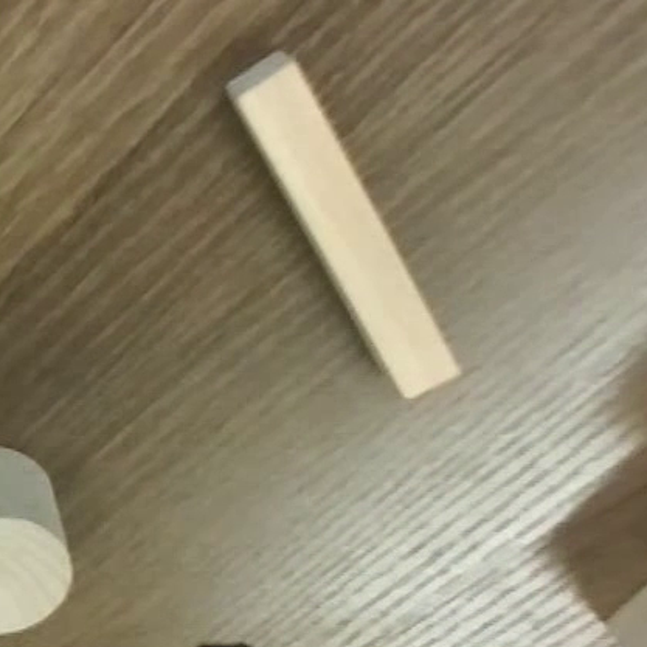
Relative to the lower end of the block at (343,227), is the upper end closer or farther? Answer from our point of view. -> closer
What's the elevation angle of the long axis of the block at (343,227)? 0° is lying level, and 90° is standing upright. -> 1 degree
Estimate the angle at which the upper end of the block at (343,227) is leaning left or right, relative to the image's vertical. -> left by 28 degrees
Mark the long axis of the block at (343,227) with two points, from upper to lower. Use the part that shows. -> (256,66) and (431,389)
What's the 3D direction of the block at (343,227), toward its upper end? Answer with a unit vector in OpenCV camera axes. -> (-0.42, -0.78, -0.47)
